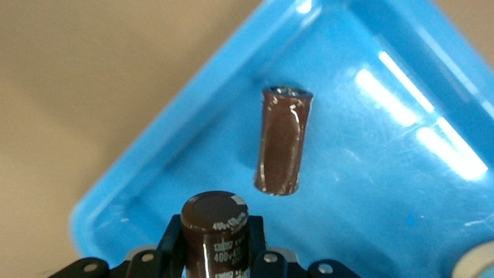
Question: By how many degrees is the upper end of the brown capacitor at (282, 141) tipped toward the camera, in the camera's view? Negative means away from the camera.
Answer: 21

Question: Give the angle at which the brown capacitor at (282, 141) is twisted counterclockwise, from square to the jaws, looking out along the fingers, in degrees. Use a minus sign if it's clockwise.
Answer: -7

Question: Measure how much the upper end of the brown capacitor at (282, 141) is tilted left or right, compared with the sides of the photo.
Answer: right by 9°

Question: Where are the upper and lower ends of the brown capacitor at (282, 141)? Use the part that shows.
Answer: (291, 87) and (273, 195)

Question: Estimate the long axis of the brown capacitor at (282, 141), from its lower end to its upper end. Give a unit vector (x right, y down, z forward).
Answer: x=0.11, y=-0.93, z=-0.35

